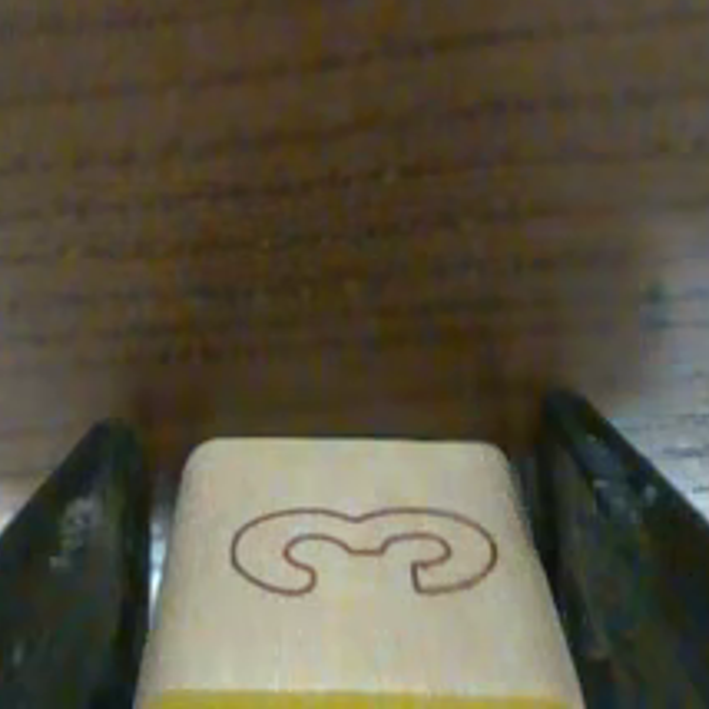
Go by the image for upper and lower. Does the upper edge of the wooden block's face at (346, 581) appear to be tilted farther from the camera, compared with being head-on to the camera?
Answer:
yes
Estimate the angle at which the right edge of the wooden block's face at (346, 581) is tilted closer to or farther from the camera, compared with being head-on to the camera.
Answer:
farther by 2°
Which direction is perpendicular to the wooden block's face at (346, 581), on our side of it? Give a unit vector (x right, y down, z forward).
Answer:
[0.03, -0.86, -0.52]
